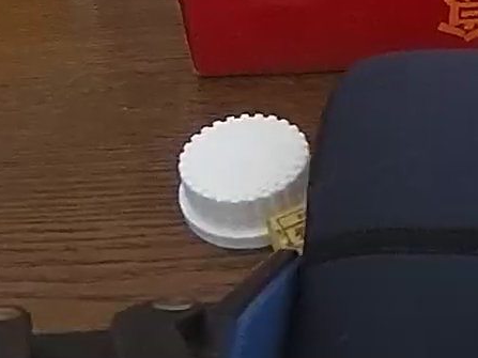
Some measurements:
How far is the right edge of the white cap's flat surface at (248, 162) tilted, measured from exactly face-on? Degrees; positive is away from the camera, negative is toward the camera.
-13
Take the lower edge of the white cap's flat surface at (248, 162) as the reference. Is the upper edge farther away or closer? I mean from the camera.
farther away
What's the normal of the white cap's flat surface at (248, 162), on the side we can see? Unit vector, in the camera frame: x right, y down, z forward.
[-0.16, -0.71, -0.68]
